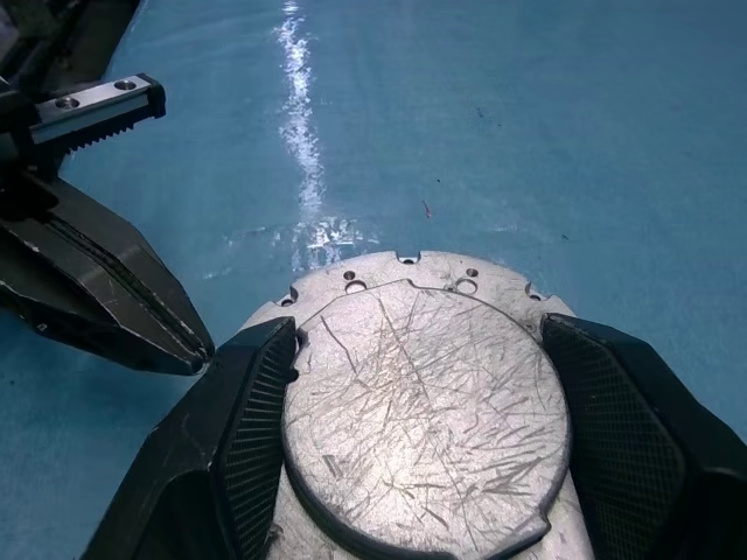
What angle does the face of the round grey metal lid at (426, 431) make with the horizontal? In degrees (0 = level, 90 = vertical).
8 degrees

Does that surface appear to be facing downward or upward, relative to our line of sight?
upward

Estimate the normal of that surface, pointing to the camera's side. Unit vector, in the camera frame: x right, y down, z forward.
(-0.05, -0.71, -0.70)

